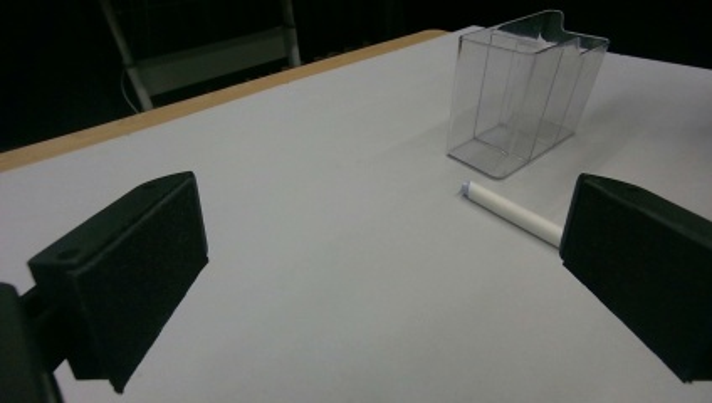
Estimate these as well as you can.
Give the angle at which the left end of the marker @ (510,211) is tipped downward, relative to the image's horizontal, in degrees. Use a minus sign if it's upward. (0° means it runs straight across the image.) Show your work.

Ends: left (462,186); right (564,239)
Result: -28

